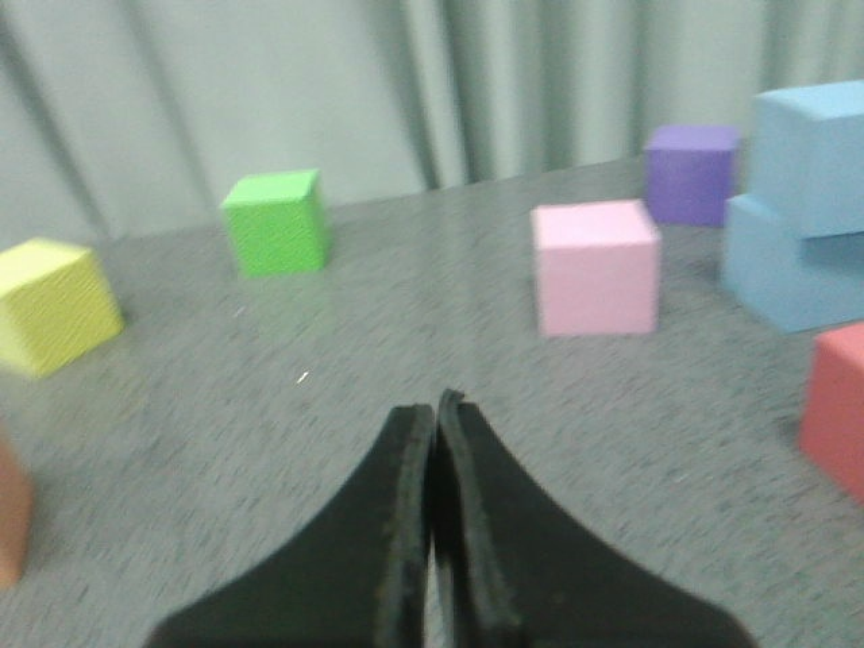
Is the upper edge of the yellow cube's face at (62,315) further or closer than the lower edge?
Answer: Closer.
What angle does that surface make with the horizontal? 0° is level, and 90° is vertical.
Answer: 89°.
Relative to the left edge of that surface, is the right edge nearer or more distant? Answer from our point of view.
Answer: More distant.
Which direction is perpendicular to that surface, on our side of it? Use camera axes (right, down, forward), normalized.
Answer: (0.86, 0.20, -0.47)
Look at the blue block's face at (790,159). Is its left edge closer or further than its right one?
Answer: Further.
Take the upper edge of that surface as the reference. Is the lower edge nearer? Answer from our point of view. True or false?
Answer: False.
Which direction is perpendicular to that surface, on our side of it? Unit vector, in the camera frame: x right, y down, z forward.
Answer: (-0.99, 0.14, -0.01)
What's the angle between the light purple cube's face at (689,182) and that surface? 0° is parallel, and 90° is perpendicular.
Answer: 59°.
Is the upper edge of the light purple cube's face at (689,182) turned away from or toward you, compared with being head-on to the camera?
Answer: Toward me.
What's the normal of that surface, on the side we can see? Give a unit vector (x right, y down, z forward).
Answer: (-0.44, 0.52, -0.73)
